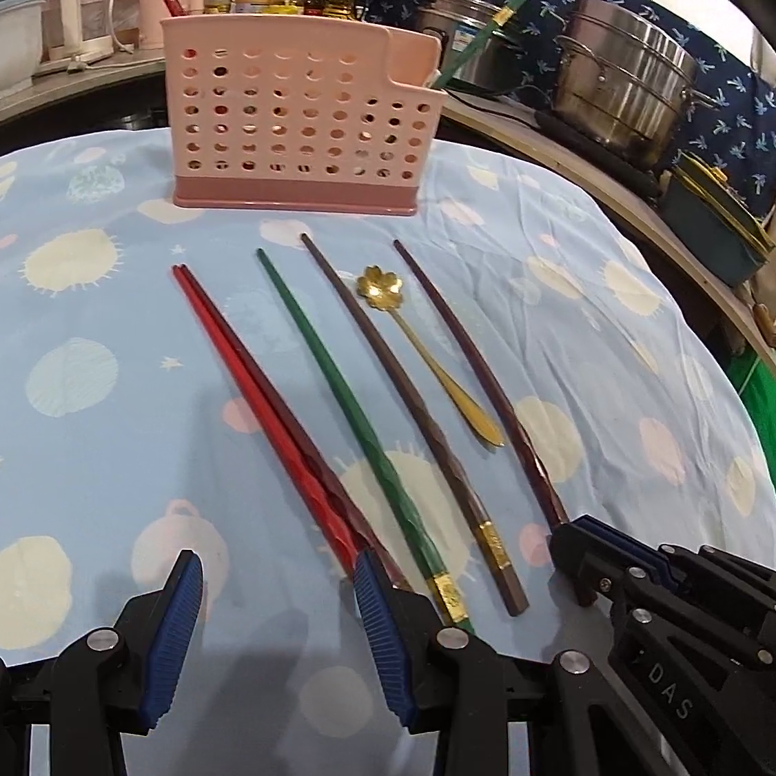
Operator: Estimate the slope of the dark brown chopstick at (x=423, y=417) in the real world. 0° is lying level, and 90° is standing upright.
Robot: 0 degrees.
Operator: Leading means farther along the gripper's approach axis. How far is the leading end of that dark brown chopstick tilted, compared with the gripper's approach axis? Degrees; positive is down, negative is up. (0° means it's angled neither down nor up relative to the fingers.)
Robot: -45
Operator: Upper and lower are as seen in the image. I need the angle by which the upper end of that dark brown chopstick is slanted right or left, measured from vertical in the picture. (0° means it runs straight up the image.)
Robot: 30 degrees left.
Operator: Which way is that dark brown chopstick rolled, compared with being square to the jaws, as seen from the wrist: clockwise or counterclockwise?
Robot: Counterclockwise.
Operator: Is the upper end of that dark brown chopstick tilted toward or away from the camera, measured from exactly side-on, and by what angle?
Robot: 29 degrees away.
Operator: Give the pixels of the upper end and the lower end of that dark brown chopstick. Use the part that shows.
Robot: (x=302, y=234) and (x=521, y=613)
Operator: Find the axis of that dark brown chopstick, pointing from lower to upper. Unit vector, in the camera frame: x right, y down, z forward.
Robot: (-0.45, -0.76, 0.47)
